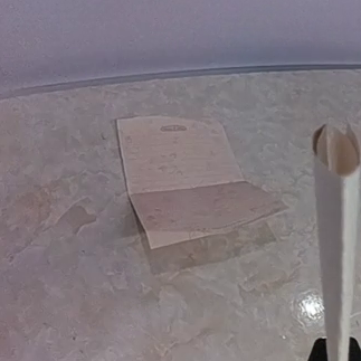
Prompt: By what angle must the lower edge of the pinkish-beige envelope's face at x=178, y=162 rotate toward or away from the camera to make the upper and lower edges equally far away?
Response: Turn it away from the camera by 40 degrees.

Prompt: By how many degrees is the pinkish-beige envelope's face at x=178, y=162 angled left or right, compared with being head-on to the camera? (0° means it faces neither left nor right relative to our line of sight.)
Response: Right by 12 degrees.

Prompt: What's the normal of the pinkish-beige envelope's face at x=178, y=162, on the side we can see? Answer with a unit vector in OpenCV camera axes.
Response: x=0.16, y=-0.60, z=-0.78

